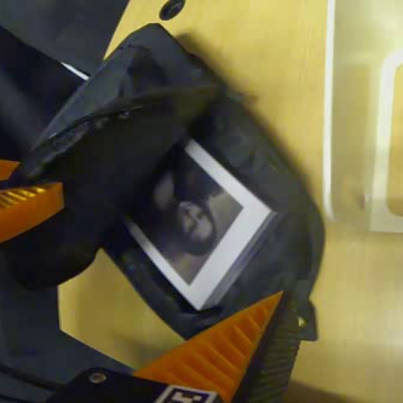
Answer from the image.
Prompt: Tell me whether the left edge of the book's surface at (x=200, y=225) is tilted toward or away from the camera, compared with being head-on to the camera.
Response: away

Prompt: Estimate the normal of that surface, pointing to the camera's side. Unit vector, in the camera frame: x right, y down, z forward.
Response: (-0.62, -0.04, -0.78)

